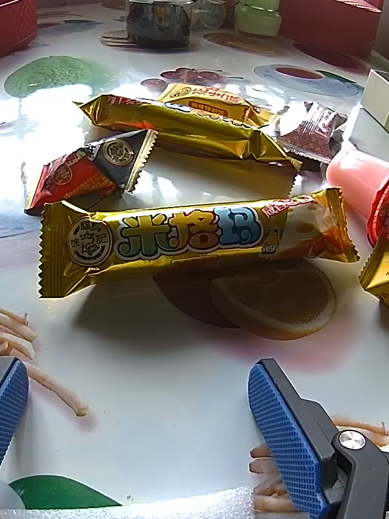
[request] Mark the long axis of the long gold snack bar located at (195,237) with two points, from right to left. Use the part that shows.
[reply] (354,220) and (35,256)
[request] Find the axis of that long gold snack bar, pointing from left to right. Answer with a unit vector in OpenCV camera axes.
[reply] [0.96, -0.12, 0.23]
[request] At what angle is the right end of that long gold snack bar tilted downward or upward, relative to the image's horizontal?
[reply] Up by 6 degrees.
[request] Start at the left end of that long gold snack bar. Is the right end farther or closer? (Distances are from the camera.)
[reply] Farther.
